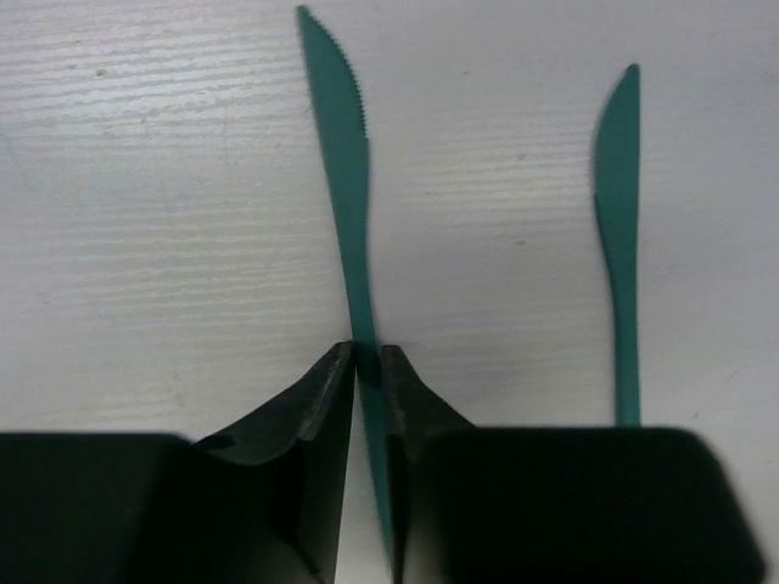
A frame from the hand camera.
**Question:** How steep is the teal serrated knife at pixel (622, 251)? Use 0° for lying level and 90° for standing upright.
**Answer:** 0°

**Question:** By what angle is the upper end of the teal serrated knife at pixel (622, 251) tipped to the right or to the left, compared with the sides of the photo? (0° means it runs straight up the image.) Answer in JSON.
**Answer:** {"direction": "left", "degrees": 3}

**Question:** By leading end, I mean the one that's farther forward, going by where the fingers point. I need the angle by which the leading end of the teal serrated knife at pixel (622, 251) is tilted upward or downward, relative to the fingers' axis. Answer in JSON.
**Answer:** {"direction": "up", "degrees": 53}

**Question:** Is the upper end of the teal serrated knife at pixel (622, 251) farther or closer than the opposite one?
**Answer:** closer

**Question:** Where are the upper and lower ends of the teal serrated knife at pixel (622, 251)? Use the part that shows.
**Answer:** (612, 69) and (629, 426)

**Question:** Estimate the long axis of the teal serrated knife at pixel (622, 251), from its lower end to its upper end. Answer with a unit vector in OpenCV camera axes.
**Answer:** x=-0.16, y=-0.96, z=-0.23

